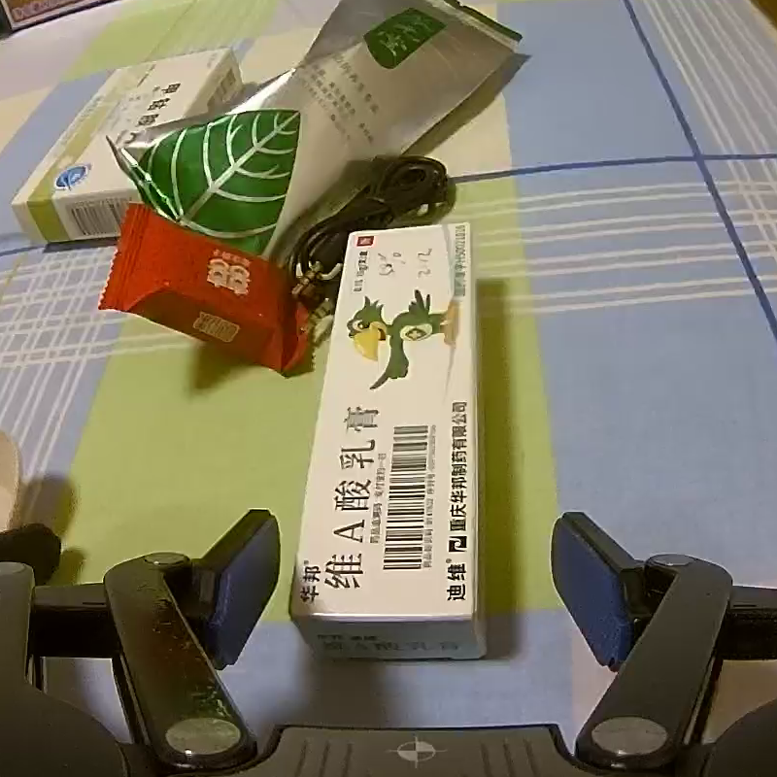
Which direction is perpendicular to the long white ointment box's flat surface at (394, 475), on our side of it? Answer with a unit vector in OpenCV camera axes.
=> x=-0.21, y=-0.60, z=-0.77
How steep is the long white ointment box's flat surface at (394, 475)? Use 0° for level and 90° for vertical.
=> 2 deg
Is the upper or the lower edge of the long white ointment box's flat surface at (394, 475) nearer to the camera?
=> The lower edge
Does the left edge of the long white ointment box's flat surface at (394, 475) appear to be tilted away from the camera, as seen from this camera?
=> Yes
